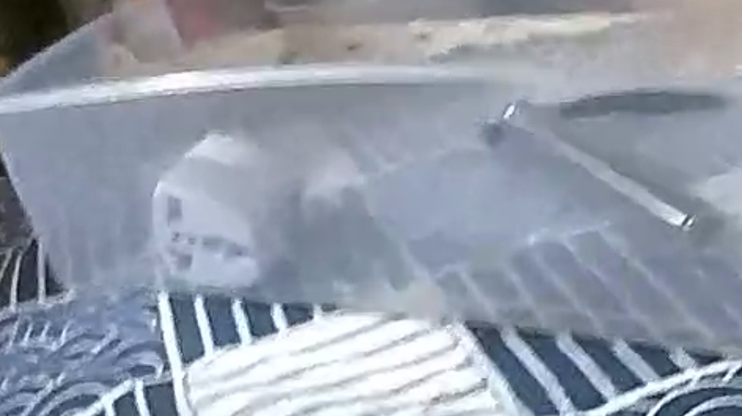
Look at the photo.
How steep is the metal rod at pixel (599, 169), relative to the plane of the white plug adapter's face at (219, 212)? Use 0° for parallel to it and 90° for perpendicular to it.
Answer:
1 degree.
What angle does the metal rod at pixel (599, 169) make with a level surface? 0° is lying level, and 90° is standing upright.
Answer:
35 degrees.
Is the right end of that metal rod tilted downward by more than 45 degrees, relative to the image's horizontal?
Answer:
No.
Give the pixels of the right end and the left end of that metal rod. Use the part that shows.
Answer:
(693, 231) and (504, 109)
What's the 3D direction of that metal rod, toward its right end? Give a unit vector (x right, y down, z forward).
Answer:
(0.84, 0.52, -0.13)
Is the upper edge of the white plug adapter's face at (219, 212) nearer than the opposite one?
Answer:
Yes.
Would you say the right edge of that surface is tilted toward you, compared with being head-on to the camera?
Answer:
Yes.
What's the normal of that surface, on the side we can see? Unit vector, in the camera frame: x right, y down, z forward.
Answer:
(-0.43, 0.56, -0.71)
